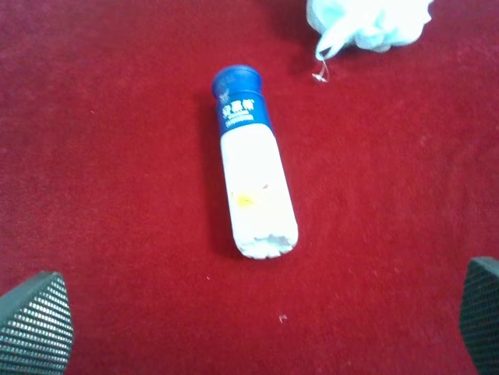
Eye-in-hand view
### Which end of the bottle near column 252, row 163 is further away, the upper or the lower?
upper

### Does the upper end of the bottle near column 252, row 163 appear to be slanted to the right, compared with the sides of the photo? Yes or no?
no

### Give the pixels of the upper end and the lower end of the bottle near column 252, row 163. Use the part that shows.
column 237, row 65 and column 267, row 258

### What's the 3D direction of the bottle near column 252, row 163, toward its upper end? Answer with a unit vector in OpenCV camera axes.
(-0.13, -0.85, 0.51)

